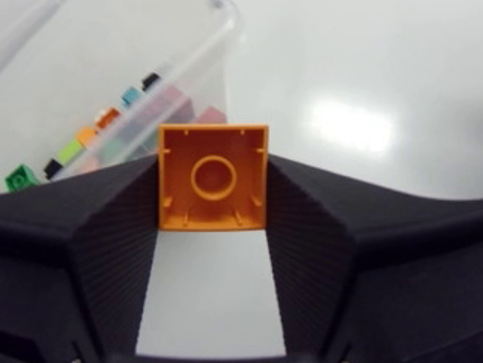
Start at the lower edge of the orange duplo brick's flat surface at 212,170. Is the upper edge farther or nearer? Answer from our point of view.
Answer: nearer
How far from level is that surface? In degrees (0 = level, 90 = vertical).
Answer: 39°
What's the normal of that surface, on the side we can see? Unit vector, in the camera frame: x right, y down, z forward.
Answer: (0.12, 0.27, -0.96)
